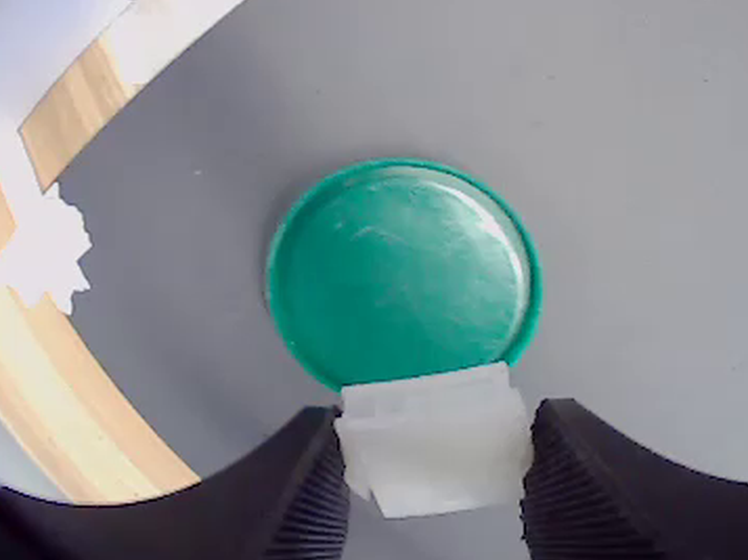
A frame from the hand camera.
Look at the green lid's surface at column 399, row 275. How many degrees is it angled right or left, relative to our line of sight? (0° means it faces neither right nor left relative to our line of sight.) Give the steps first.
Normal (right, down, forward): x=-0.10, y=0.27, z=-0.96
Result: 3° left
